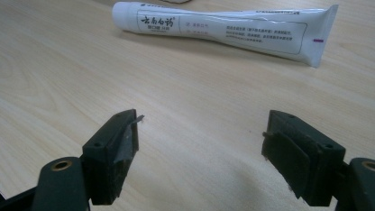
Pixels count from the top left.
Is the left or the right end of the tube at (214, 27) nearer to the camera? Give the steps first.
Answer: Ends: right (328, 39); left (112, 16)
Axis, left to right (right, down, forward): (0.96, 0.19, -0.22)
Result: the right end
